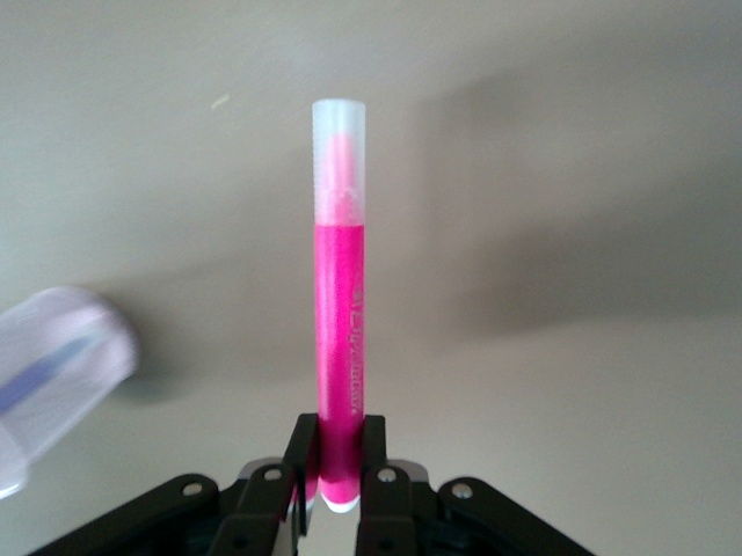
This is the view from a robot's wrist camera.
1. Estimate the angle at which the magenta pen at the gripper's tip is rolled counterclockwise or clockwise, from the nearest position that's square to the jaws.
0 deg
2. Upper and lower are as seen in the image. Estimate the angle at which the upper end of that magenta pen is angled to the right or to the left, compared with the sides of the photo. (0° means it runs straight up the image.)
left by 1 deg
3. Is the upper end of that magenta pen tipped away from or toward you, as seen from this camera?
toward
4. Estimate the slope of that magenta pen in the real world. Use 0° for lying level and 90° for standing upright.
19 deg
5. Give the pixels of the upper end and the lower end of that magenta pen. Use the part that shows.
[336, 100] and [344, 512]
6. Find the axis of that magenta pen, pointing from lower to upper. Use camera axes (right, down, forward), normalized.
[-0.01, -0.99, -0.14]
